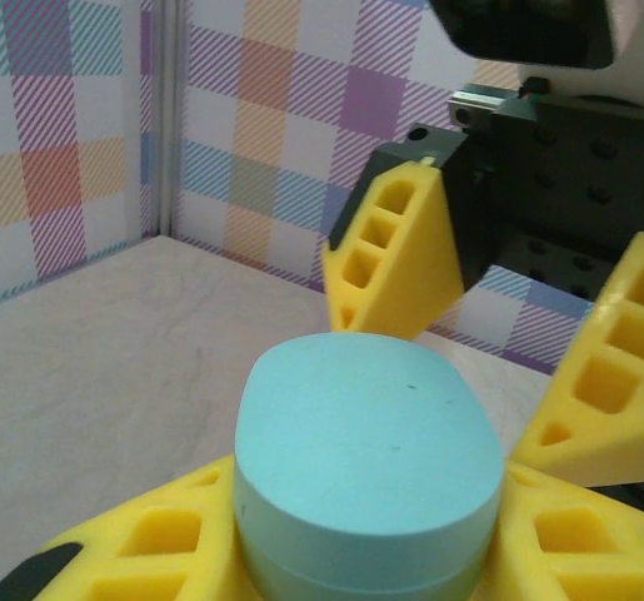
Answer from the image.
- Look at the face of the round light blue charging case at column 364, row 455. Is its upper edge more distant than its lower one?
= yes
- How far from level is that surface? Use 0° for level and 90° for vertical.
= 8°
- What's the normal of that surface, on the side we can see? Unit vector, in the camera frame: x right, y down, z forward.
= (0.04, -0.90, -0.43)
